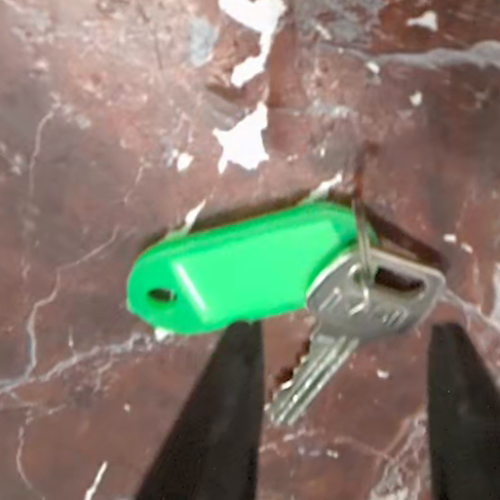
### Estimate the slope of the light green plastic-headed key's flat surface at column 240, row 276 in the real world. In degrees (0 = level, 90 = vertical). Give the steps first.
Normal (right, down, forward): [-0.13, 0.67, -0.73]
Up: [-0.12, 0.70, -0.70]
Result: 3°

